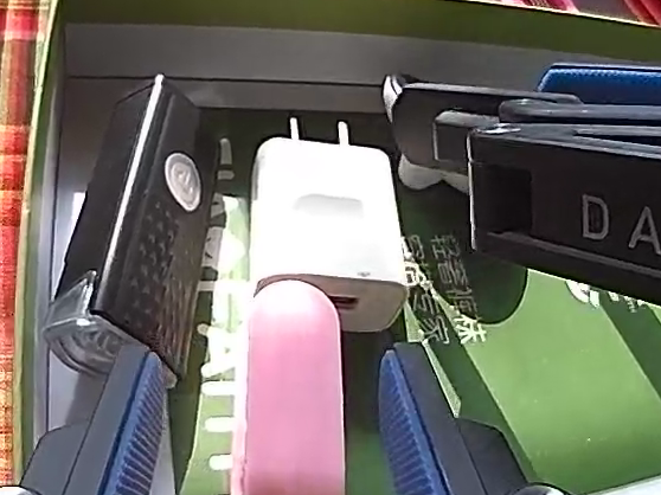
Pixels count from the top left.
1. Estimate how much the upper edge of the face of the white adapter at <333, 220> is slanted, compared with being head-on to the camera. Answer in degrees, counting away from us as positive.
39
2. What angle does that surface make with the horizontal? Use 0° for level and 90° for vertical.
1 degree
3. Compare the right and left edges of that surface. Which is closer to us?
the left edge
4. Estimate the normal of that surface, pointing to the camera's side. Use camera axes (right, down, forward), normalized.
(0.24, -0.58, -0.77)
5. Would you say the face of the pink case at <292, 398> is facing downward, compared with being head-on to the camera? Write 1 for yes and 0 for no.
0
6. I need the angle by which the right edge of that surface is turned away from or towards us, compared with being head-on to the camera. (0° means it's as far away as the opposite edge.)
away from us by 14 degrees
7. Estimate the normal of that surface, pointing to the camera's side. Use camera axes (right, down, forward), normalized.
(0.28, -0.47, -0.84)
